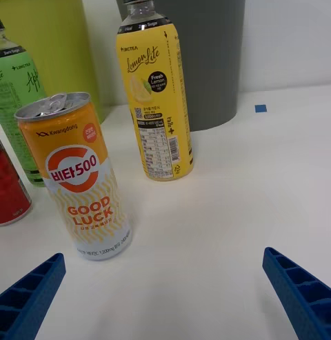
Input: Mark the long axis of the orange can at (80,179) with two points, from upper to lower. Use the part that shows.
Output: (49,96) and (110,257)
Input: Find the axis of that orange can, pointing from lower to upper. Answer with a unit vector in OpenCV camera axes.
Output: x=-0.15, y=-0.86, z=-0.49
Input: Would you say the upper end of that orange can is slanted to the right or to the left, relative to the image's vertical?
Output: Left.
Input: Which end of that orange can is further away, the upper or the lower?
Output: Lower.
